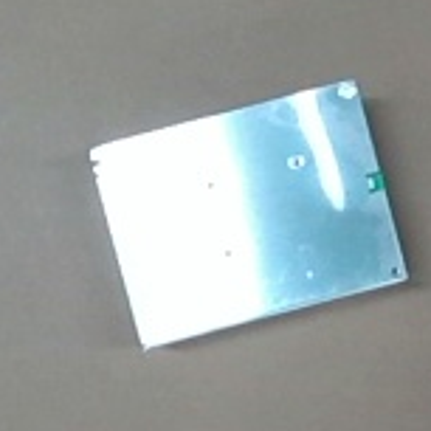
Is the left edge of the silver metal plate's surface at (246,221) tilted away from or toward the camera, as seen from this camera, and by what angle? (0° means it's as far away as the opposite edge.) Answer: away from the camera by 4°
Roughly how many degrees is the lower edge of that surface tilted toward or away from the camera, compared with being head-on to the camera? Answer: toward the camera by 3°
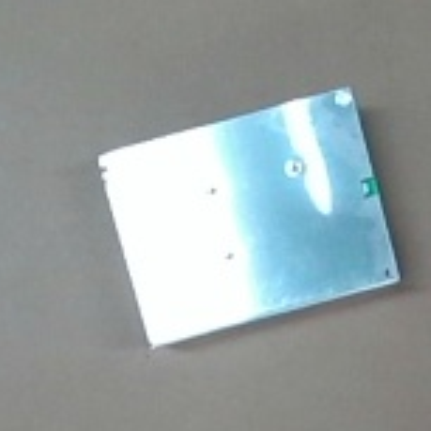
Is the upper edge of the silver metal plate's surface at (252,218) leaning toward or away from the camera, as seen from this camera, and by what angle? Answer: away from the camera by 5°
